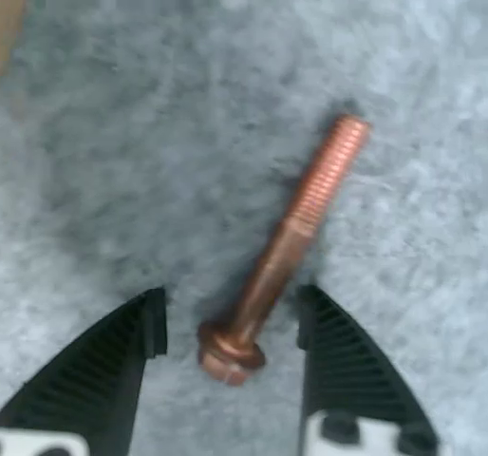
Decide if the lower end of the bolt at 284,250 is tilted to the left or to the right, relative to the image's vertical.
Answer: Left
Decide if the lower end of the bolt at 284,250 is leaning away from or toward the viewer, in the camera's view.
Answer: Away
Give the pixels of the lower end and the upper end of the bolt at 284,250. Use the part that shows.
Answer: 214,378 and 357,118
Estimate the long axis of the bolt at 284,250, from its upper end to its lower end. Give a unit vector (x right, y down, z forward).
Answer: (-0.45, 0.88, 0.16)
